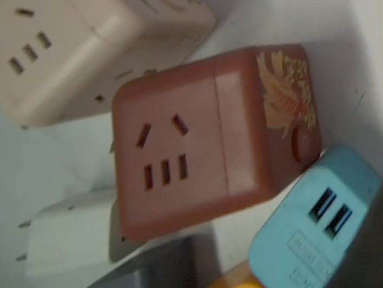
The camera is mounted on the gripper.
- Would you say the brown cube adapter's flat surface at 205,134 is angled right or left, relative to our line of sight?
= left
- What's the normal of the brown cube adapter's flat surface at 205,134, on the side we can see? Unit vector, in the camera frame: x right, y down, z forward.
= x=-0.54, y=0.14, z=-0.83
